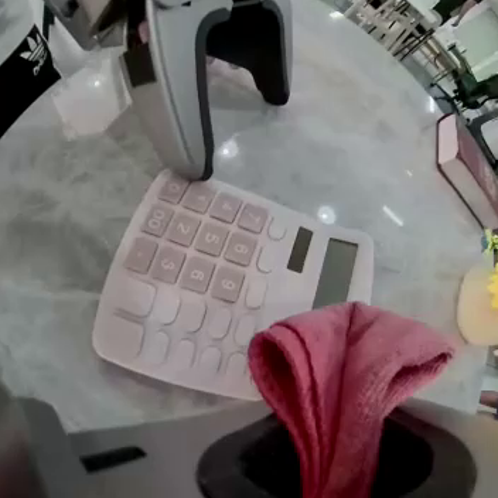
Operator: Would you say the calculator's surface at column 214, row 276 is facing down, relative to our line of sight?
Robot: No.
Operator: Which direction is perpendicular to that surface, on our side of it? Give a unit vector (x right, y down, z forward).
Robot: (0.06, -0.31, -0.95)
